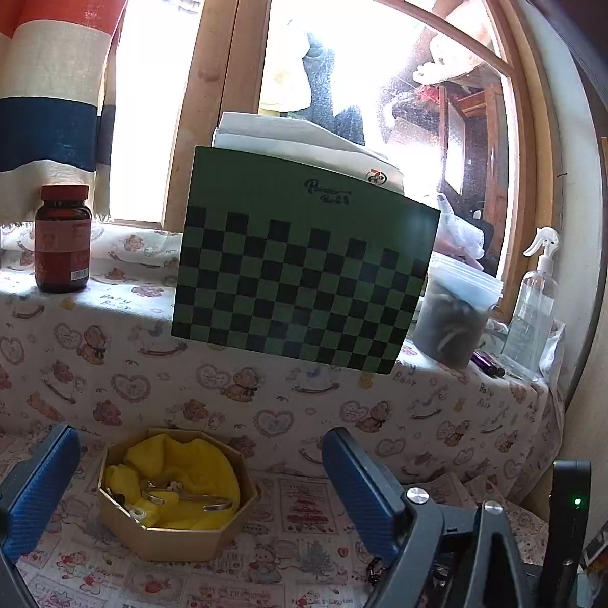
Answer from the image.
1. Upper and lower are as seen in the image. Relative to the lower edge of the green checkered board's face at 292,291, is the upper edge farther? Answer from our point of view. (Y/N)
N
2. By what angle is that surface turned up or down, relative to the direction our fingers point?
11 deg down.
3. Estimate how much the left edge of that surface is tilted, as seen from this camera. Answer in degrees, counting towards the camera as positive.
8
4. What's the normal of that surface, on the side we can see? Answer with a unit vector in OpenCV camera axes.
[0.17, 0.33, -0.93]
